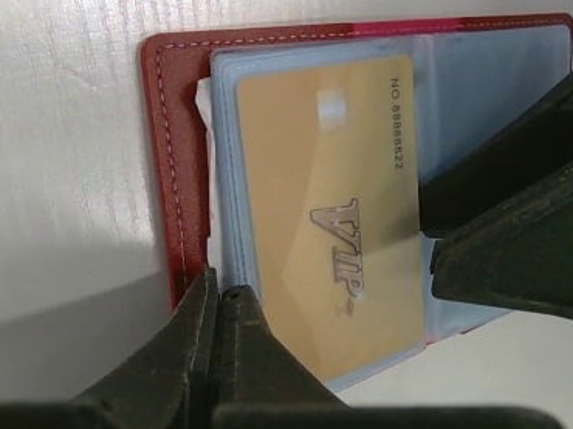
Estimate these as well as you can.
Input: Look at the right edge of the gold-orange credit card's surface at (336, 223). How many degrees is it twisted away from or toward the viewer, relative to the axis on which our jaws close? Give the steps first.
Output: Normal (right, down, forward): x=0.54, y=0.15, z=-0.83
Line between the fingertips: x=1.00, y=0.00, z=0.05
Result: away from the viewer by 30 deg
